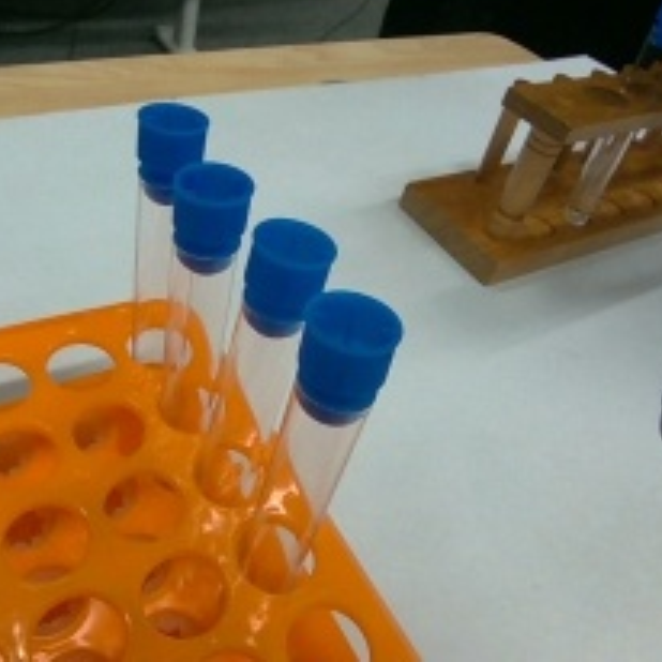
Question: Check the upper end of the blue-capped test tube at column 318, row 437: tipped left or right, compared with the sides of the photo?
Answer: Right.

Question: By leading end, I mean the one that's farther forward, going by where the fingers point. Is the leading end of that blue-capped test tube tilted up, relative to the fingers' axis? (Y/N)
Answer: N

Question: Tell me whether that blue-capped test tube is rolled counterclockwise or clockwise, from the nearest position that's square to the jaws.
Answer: Clockwise.

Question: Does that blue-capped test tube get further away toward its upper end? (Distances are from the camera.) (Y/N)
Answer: N

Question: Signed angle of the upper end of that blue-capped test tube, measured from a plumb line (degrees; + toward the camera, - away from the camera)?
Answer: -3

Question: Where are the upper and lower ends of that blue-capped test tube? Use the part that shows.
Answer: column 369, row 296 and column 263, row 588

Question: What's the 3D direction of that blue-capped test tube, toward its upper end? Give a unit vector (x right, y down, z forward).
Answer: x=0.24, y=-0.74, z=-0.63

